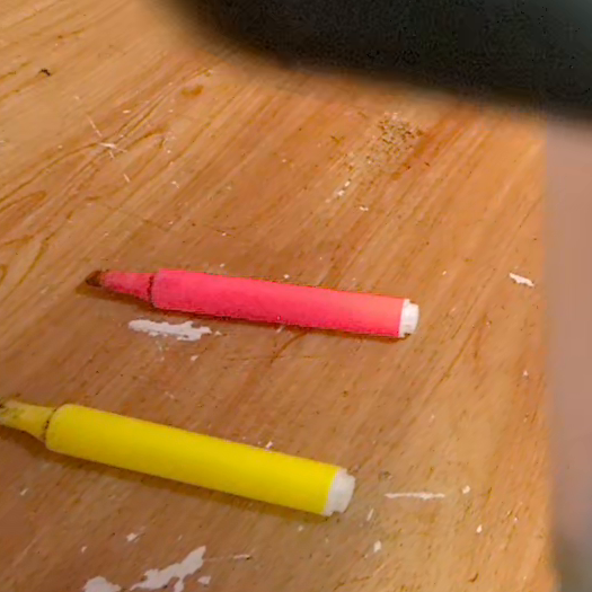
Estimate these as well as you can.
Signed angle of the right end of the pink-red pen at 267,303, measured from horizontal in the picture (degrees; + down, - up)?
7
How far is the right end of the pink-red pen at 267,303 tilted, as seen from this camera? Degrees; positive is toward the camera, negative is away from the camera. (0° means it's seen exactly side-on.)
16
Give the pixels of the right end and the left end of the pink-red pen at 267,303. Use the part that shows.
416,322 and 91,280
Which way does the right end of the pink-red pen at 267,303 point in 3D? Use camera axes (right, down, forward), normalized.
x=0.96, y=0.15, z=-0.23
